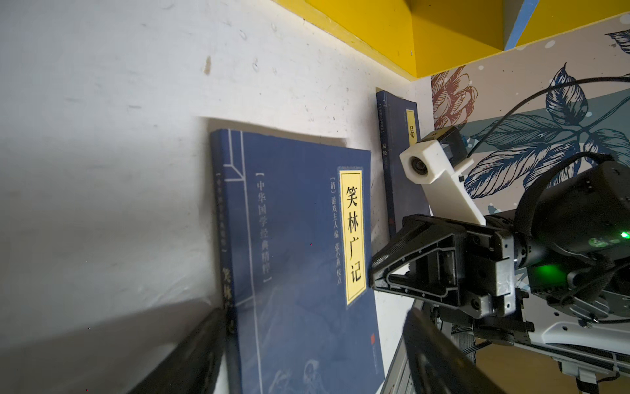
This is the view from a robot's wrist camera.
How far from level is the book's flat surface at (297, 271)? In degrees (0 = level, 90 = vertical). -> 5 deg
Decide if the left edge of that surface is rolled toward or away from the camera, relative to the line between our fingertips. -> toward
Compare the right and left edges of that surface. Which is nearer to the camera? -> left
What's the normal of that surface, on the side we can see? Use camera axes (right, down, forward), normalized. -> [0.76, -0.01, -0.65]
